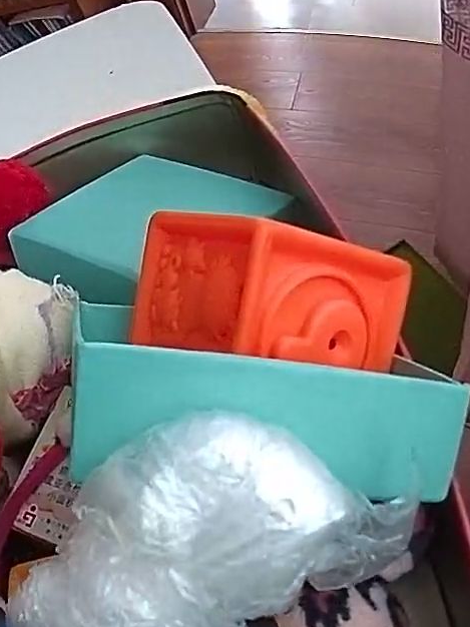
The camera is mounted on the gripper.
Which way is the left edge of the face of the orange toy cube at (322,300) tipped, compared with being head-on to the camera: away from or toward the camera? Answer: toward
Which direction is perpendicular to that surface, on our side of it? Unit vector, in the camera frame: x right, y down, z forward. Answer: x=0.56, y=0.14, z=-0.81
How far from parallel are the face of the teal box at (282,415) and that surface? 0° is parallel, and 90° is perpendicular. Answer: 19°
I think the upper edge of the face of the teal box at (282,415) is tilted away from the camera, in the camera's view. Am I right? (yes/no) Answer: no
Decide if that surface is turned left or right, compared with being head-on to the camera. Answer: right
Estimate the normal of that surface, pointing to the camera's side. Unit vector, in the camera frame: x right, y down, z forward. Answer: x=0.26, y=0.10, z=-0.96
